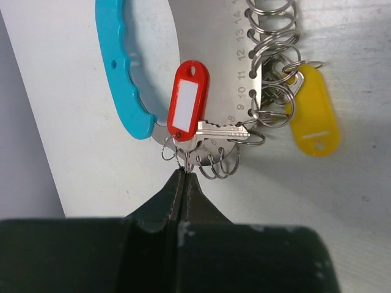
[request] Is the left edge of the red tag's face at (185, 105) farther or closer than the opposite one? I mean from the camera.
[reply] Farther
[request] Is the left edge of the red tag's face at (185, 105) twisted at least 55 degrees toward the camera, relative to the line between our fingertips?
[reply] No
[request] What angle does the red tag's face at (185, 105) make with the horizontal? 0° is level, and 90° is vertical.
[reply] 10 degrees
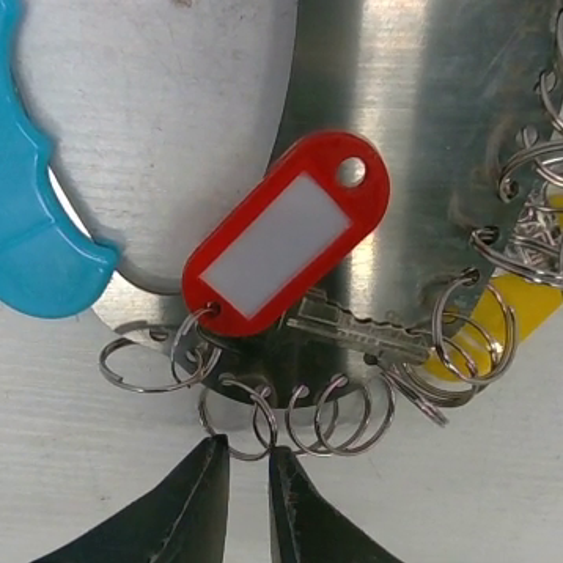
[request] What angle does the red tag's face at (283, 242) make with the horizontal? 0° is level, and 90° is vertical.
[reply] 5 degrees
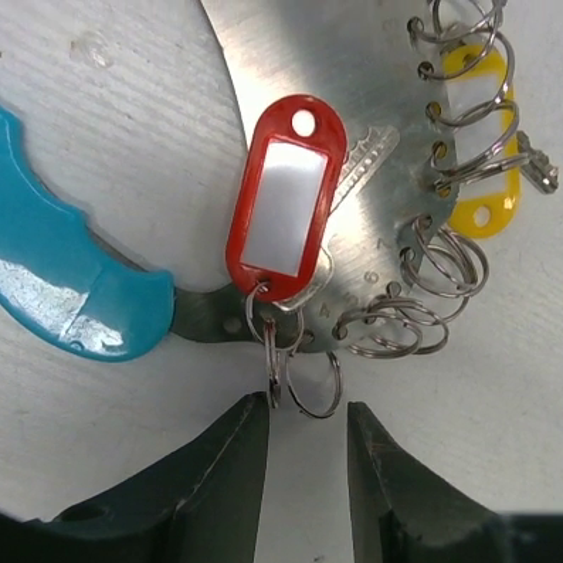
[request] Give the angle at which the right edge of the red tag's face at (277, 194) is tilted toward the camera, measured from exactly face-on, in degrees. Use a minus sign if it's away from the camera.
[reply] -7
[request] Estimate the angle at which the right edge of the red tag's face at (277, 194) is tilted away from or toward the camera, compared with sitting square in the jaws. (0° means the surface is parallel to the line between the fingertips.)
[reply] 13 degrees away
